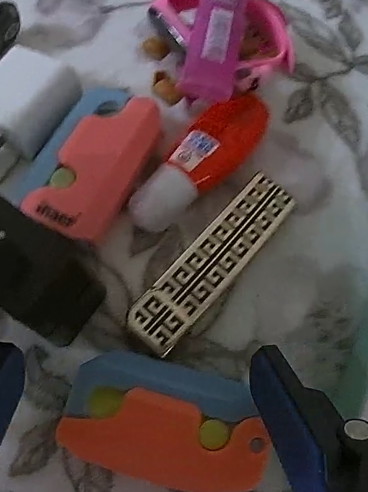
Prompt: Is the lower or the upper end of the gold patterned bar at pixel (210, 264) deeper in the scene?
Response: the upper end

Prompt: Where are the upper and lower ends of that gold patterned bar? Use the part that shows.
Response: (276, 182) and (141, 344)

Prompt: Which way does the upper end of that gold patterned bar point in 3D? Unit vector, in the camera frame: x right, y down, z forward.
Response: (0.63, -0.72, 0.29)

